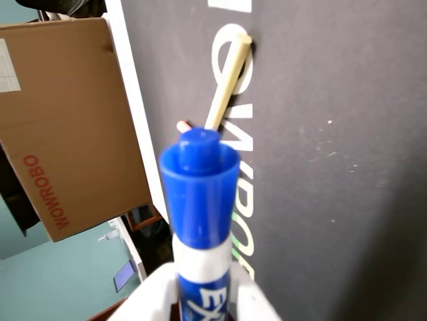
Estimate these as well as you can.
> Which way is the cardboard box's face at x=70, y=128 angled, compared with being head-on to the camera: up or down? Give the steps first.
Normal (right, down, forward): (0.56, 0.29, -0.78)
Result: down
